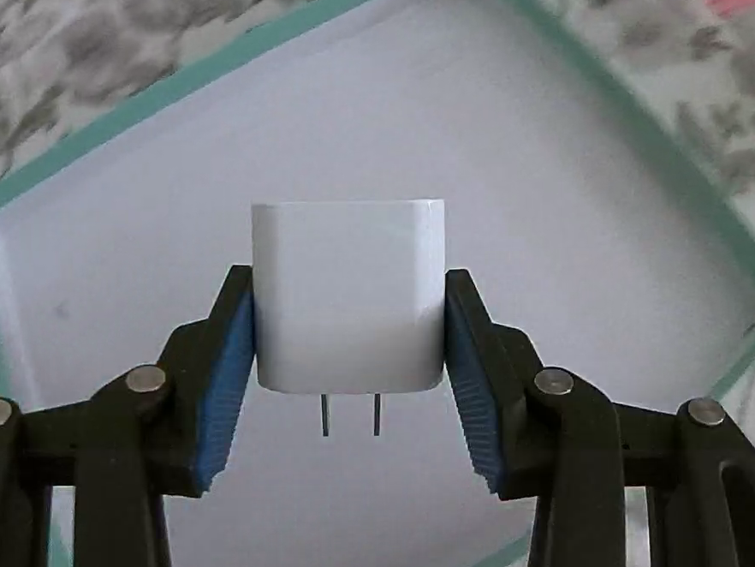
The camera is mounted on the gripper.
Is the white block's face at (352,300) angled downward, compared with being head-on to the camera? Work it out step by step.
Normal (right, down, forward): [0.10, 0.14, -0.98]
Result: Yes.
